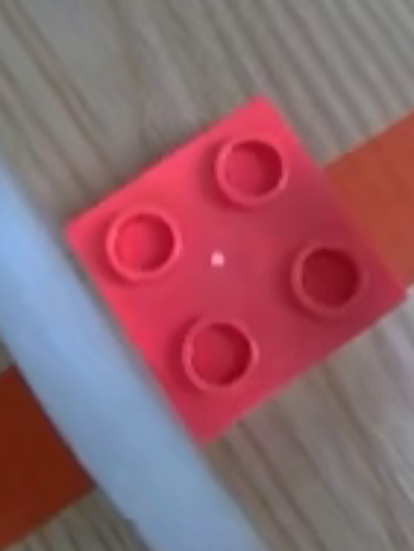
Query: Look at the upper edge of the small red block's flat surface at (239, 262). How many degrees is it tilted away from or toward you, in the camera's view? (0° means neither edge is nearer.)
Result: 4 deg away from me
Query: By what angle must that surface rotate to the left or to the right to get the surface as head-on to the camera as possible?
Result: turn it 2 deg to the left
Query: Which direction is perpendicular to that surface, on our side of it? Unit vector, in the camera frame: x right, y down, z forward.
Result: (0.01, -0.06, -1.00)
